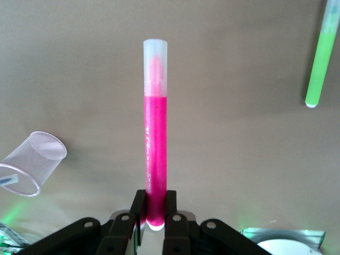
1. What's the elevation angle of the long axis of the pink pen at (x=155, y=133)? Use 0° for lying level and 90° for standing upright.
29 degrees
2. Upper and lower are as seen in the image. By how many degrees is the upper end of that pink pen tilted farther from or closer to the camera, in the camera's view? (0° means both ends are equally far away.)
12 degrees closer
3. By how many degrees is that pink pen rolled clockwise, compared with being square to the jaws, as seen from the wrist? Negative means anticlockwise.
1
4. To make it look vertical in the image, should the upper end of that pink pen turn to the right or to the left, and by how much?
0 degrees
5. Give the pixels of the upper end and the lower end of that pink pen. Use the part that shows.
(x=156, y=39) and (x=155, y=230)
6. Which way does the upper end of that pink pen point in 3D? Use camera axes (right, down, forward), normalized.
(0.01, -0.99, -0.14)
